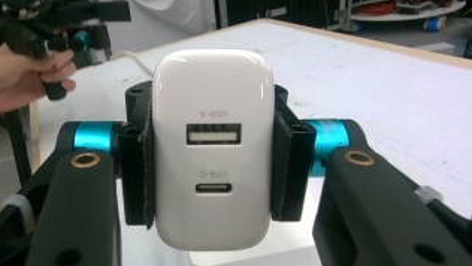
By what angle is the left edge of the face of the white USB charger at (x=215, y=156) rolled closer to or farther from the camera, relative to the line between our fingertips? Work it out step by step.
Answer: Normal (right, down, forward): x=0.16, y=0.11, z=-0.98
Line between the fingertips: x=0.98, y=0.00, z=0.18
Result: 1 degree farther
